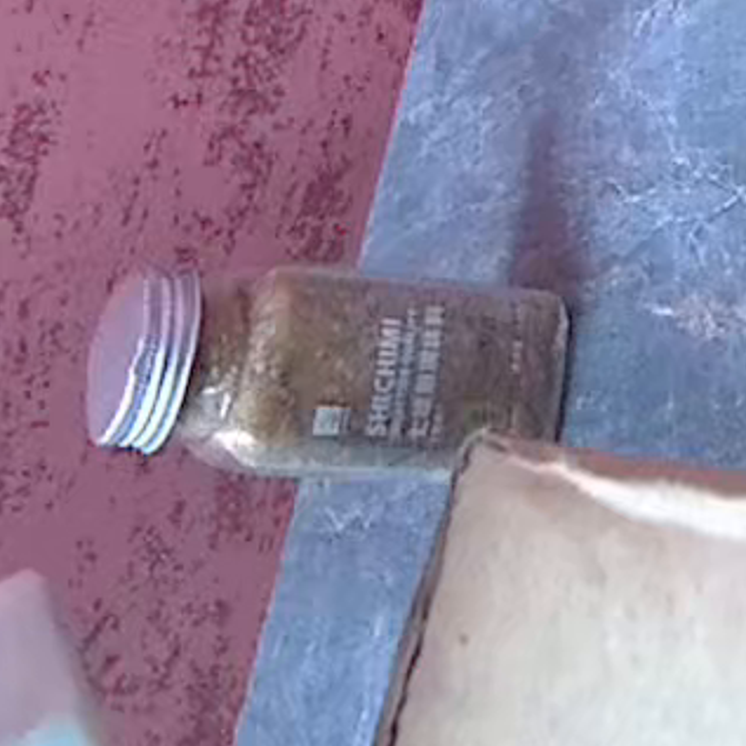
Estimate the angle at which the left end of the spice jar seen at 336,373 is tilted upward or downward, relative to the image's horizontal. 0 degrees.
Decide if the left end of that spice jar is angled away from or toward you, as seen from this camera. Toward me.
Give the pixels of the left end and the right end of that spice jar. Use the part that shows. 85,374 and 563,373
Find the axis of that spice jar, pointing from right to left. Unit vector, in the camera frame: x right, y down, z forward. x=-0.94, y=-0.05, z=-0.33
